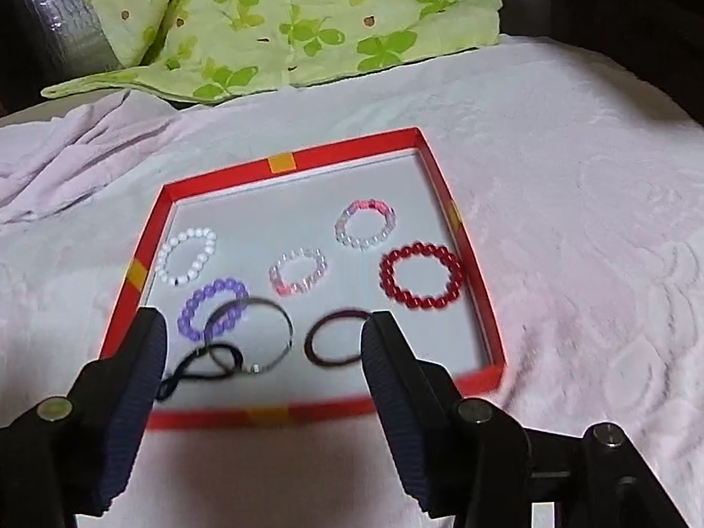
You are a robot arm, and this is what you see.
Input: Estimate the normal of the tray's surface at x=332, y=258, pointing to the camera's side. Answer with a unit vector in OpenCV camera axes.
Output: x=-0.16, y=-0.68, z=-0.72
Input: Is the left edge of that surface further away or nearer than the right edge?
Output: Further away
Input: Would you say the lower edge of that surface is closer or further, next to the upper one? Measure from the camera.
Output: Closer
